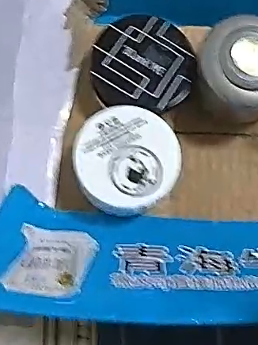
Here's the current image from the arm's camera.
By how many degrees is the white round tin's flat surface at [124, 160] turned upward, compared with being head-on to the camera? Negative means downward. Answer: 14
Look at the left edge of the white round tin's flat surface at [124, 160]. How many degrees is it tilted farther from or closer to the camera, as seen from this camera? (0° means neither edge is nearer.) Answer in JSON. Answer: {"direction": "closer", "degrees": 2}
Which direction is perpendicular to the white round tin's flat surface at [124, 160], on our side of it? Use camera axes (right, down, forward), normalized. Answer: x=0.05, y=-0.21, z=-0.98
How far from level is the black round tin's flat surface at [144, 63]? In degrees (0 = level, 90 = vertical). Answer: 3°
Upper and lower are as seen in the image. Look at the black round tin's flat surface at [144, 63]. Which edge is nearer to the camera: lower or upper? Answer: lower
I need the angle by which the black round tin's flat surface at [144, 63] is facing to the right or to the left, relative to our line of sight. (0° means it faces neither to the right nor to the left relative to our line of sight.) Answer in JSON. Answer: {"direction": "right", "degrees": 6}
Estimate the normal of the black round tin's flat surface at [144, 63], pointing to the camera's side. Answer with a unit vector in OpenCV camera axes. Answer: x=0.06, y=-0.19, z=-0.98
